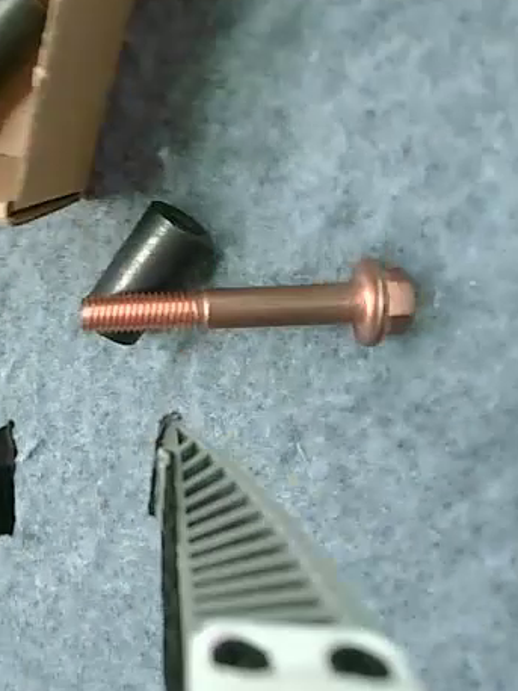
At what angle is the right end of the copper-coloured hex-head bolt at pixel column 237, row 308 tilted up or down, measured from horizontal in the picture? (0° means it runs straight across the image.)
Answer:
2 degrees up
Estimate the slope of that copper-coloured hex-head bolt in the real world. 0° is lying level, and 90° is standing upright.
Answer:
9 degrees
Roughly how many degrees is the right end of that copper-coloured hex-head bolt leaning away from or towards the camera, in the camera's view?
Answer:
4 degrees away
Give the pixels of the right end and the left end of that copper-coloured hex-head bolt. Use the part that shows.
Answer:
column 414, row 302 and column 81, row 314
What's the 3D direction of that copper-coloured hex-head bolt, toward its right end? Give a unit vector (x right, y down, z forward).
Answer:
[1.00, -0.03, 0.09]
